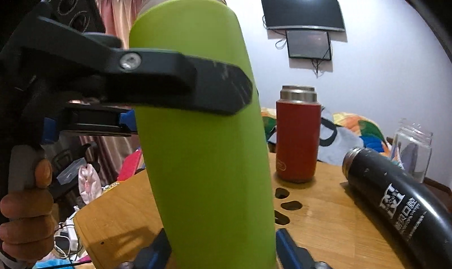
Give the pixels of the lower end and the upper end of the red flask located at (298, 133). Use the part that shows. (295, 182) and (297, 85)
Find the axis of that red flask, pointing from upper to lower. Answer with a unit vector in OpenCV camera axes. (0.10, 0.97, 0.22)
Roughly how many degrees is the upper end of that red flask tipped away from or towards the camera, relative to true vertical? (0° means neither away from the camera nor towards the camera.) Away by 2 deg
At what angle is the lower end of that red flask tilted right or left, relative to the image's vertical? Left by 2 deg
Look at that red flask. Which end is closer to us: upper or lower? Upper
